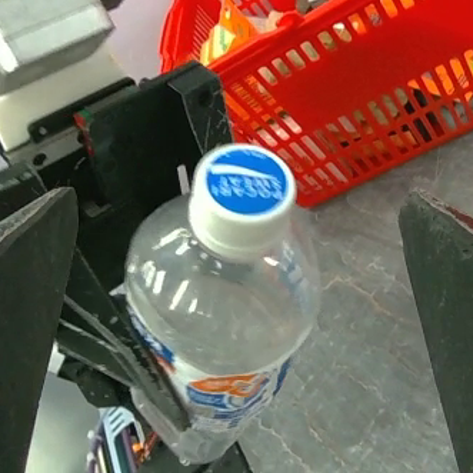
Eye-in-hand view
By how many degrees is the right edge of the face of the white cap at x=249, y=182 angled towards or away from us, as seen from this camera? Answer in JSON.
{"direction": "away", "degrees": 9}
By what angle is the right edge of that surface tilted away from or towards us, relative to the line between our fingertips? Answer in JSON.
{"direction": "away", "degrees": 7}
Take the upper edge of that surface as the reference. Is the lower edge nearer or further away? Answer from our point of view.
nearer
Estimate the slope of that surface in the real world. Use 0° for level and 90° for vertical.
42°
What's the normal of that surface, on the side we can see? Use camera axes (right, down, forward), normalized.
(0.11, -0.48, -0.87)
